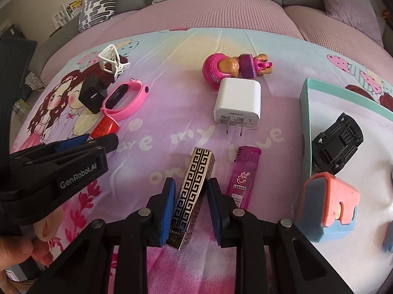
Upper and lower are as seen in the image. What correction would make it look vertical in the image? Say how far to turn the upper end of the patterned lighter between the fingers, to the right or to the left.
Turn it left by 16°

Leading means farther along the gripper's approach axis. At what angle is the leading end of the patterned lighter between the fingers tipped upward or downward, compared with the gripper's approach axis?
Up by 53°

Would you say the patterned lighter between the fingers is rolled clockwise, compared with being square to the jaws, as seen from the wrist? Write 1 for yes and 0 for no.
1

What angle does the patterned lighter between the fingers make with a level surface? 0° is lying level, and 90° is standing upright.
2°

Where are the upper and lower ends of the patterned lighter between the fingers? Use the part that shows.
(204,148) and (174,248)

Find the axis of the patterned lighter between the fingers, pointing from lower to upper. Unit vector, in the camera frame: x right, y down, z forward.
[0.26, -0.90, 0.34]

